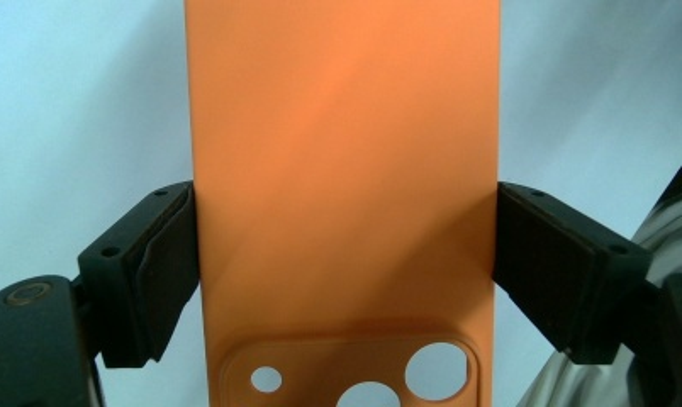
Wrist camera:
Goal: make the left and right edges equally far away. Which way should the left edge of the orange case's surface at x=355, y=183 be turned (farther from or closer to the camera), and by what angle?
turn it 7 degrees farther from the camera
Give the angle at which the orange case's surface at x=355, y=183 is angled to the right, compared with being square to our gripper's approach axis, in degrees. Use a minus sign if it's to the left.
2
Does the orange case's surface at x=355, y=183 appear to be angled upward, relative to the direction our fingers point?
yes
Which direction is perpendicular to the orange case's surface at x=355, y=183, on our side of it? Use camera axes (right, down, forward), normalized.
x=0.08, y=0.10, z=-0.99
